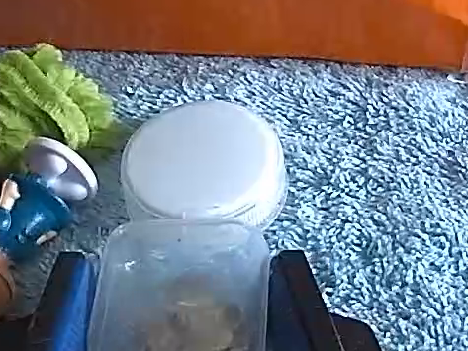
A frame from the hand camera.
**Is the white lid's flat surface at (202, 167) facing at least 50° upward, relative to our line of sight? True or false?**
false

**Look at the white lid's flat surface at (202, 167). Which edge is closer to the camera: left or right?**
right

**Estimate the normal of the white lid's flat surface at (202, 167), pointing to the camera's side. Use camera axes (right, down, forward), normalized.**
x=-0.08, y=-0.64, z=-0.77

